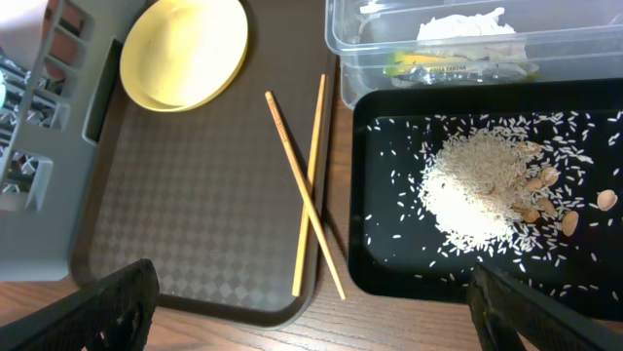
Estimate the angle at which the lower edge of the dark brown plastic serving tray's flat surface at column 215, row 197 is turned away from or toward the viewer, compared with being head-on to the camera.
toward the viewer by 12°
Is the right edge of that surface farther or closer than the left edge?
closer
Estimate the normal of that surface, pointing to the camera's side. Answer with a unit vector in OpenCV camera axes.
[-0.23, -0.24, -0.94]
